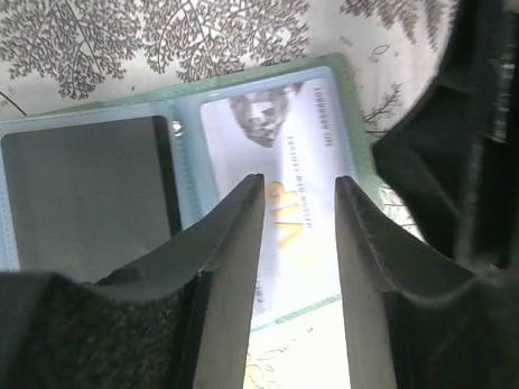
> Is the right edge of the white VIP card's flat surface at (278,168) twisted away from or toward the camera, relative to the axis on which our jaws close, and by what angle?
20° away.
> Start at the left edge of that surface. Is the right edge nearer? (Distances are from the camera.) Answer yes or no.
No.
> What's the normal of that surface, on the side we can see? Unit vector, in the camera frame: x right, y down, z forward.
[0.26, 0.04, -0.97]
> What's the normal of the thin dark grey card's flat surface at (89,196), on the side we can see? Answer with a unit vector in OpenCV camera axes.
[0.26, 0.12, -0.96]
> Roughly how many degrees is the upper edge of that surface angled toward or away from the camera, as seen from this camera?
7° toward.
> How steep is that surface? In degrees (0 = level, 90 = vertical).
1°.
